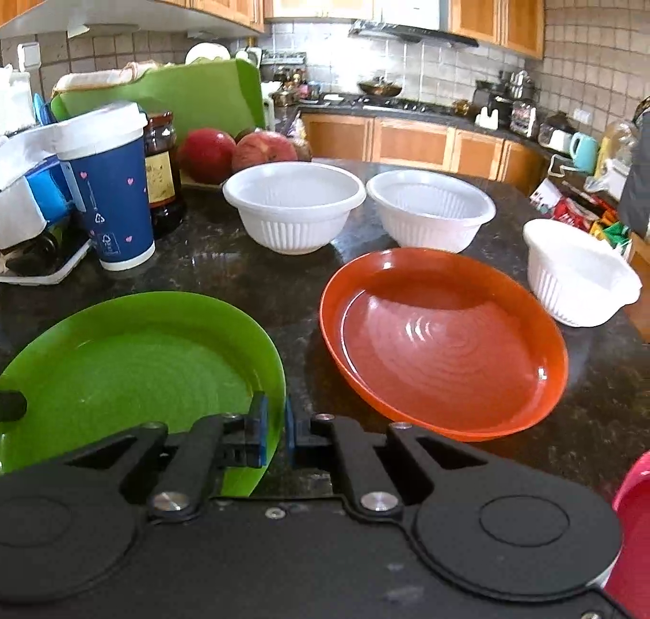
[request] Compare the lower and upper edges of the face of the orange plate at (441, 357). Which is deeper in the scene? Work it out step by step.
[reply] Normal (right, down, forward): [0.07, -0.74, -0.66]
Result: upper
